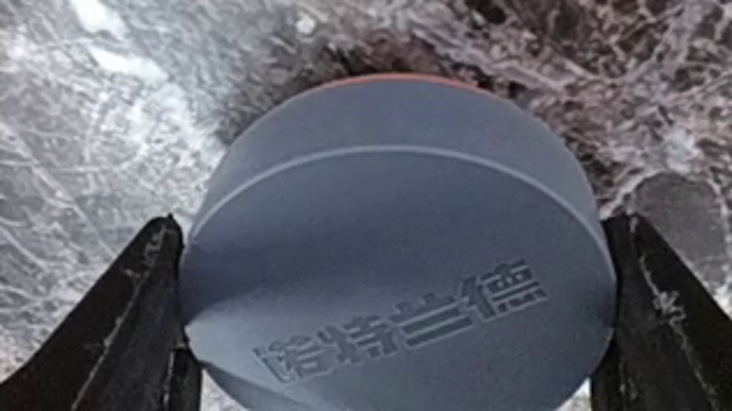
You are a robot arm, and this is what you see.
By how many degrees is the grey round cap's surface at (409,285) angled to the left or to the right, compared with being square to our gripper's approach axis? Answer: 0°
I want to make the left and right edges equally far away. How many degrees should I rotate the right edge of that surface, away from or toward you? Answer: 0°
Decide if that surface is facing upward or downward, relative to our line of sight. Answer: downward
